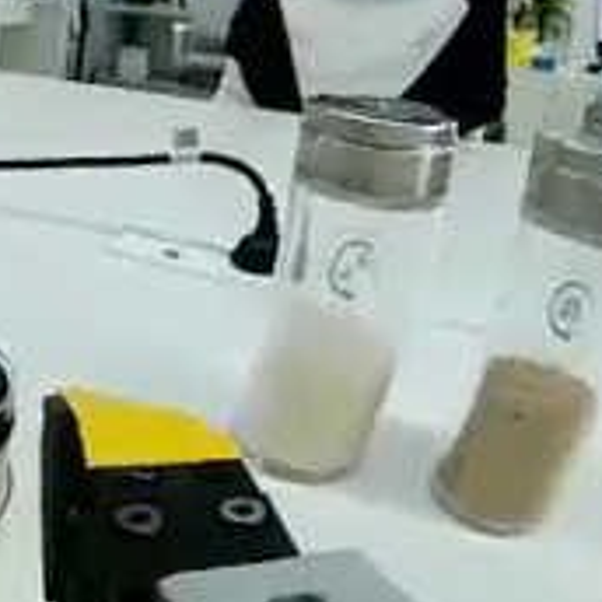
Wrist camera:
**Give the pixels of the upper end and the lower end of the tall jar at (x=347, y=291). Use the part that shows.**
(x=385, y=98) and (x=287, y=477)

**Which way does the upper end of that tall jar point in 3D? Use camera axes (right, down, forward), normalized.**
(0.20, -0.90, -0.38)

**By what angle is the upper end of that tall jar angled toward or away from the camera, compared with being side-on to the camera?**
Toward the camera by 22°

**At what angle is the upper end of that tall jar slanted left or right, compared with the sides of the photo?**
Right by 15°

